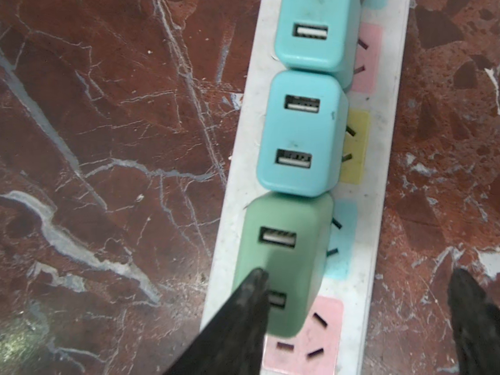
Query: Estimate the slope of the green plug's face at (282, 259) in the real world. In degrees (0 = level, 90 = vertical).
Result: 1 degree
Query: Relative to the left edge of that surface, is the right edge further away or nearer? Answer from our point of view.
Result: Nearer
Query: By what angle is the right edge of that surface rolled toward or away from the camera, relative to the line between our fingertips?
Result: Toward the camera by 2 degrees
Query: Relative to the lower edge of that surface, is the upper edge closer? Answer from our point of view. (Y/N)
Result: Y
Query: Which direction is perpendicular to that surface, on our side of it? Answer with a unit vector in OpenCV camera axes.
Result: [-0.34, 0.09, -0.94]
